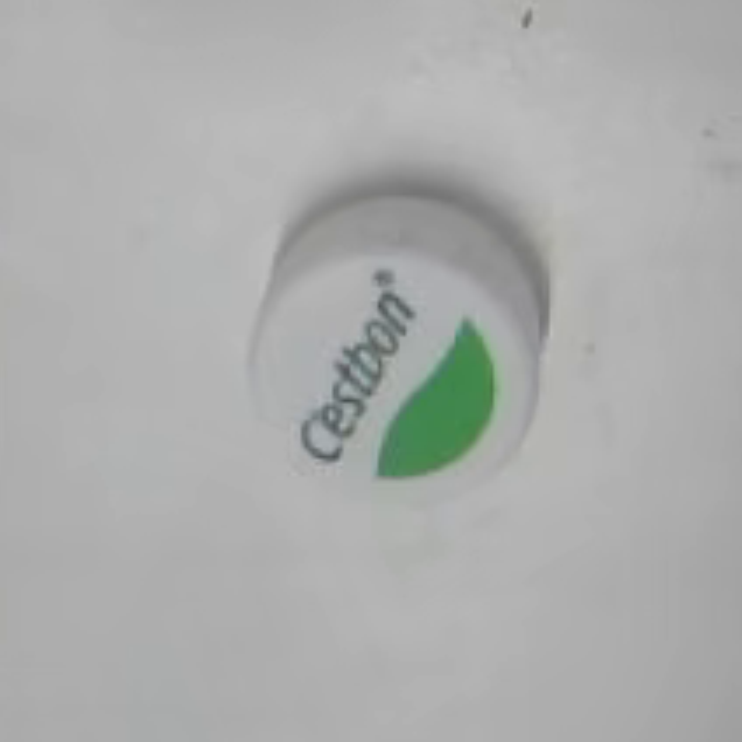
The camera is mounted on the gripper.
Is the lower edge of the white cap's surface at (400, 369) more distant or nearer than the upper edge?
More distant
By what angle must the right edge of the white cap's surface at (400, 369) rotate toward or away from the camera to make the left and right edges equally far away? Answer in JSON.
{"turn": "away", "degrees": 12}
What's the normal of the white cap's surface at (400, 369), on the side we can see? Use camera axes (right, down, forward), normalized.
x=-0.21, y=0.36, z=-0.91
